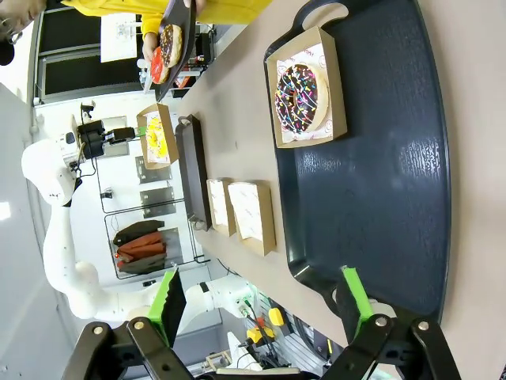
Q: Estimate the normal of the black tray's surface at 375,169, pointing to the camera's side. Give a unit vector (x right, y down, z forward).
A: (-0.88, 0.16, -0.45)
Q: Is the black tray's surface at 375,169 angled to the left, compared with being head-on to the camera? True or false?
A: True.
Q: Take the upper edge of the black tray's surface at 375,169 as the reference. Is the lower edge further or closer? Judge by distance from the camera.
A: Further.
